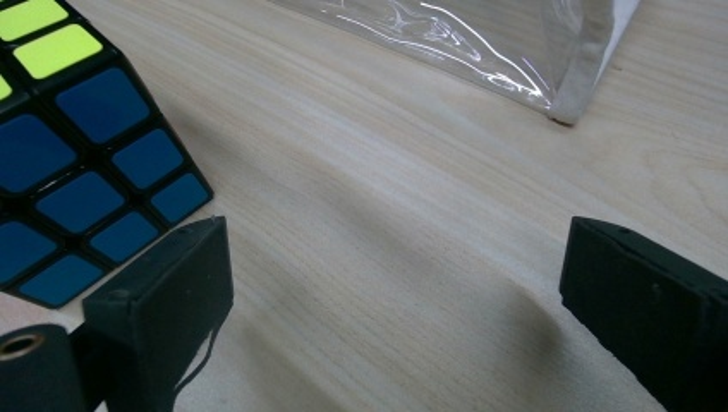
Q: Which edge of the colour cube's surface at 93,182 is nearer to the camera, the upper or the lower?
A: The upper edge
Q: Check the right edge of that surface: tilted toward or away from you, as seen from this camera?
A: Away from me
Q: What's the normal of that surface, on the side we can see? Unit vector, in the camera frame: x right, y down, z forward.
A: (0.71, 0.58, -0.40)
